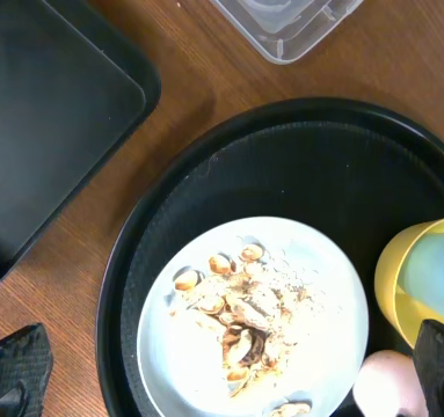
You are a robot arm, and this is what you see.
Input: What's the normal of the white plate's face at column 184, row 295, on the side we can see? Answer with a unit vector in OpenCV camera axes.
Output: x=0.17, y=0.07, z=-0.98
